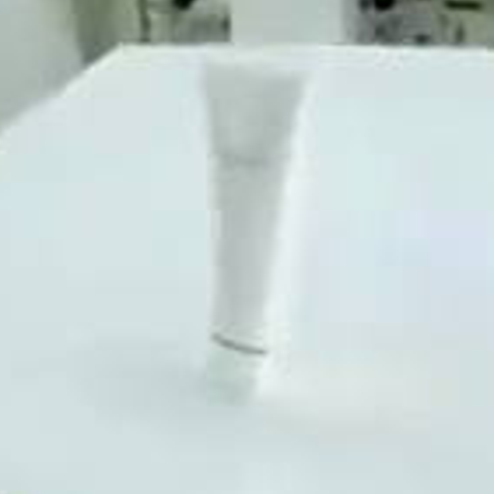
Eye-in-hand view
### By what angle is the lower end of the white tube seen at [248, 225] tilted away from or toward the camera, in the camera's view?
away by 25°

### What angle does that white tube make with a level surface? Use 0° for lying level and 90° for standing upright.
87°

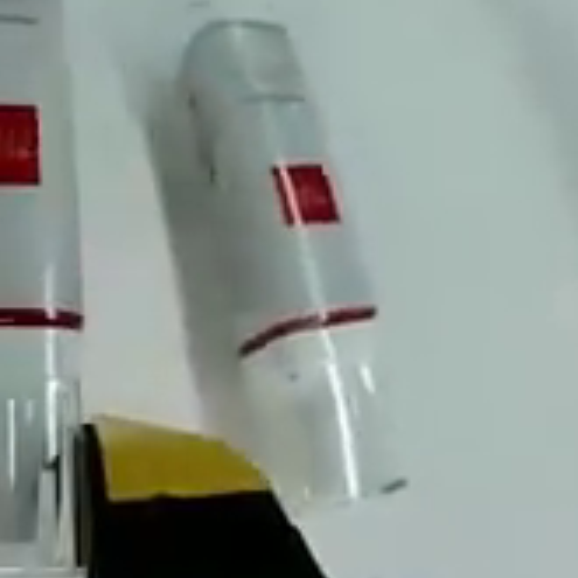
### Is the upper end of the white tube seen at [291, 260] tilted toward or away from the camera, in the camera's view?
away

